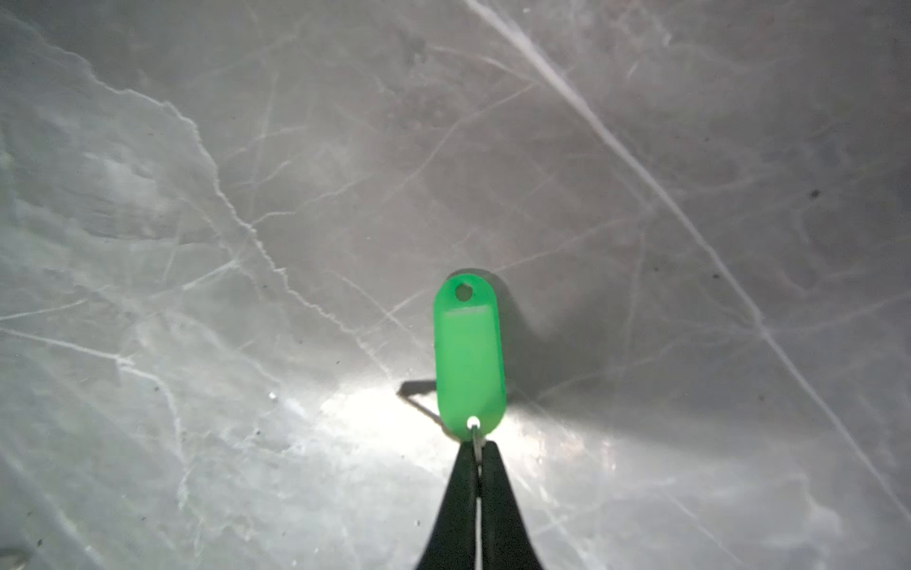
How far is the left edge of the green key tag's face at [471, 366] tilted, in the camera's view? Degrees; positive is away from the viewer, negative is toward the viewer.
1
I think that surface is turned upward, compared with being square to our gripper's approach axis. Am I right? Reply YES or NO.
YES
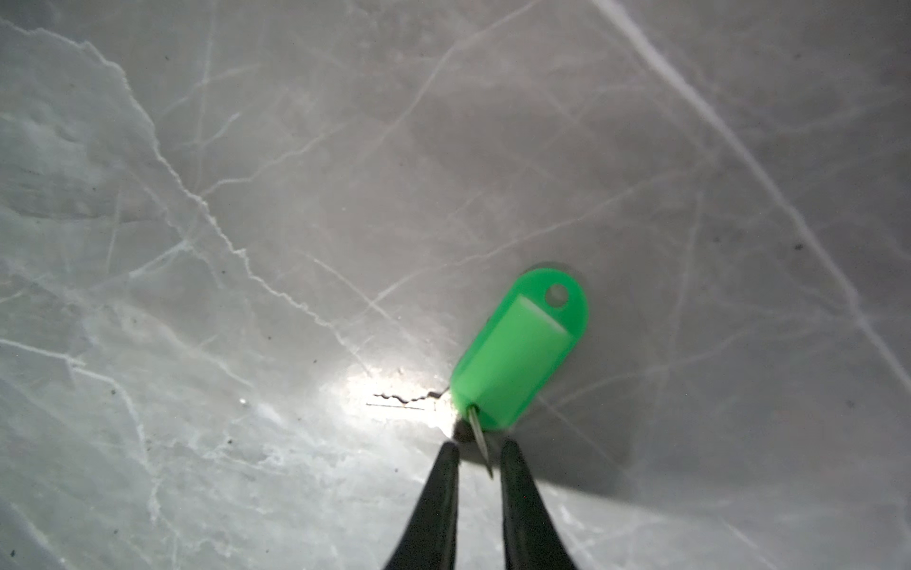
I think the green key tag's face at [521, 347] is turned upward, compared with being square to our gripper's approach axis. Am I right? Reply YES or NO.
YES
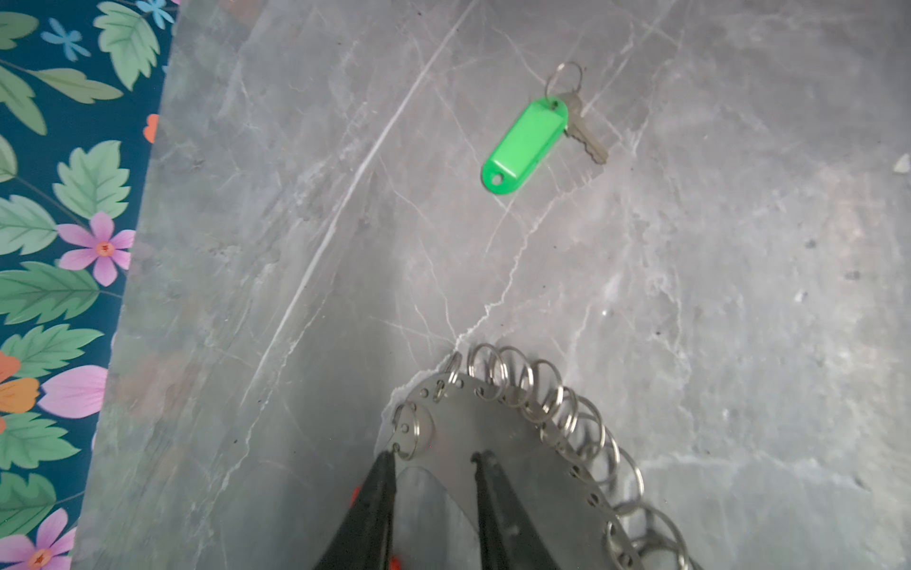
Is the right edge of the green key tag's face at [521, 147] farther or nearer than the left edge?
nearer
